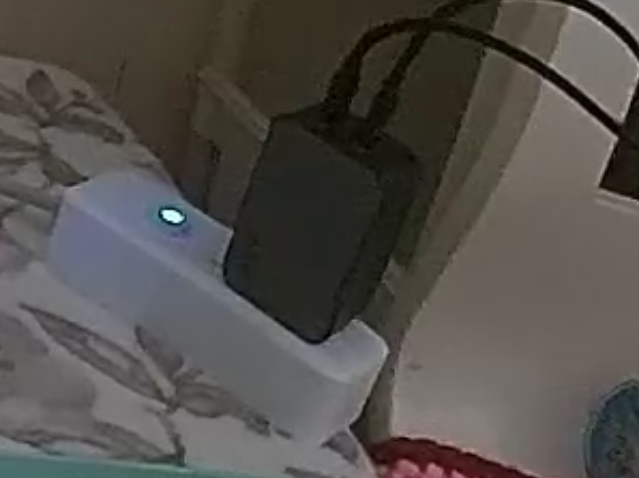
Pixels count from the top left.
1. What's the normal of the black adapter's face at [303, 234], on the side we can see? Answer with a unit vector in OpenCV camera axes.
(-0.40, 0.28, -0.87)
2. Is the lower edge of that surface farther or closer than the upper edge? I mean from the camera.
Farther
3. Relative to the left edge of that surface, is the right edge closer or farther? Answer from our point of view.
Closer
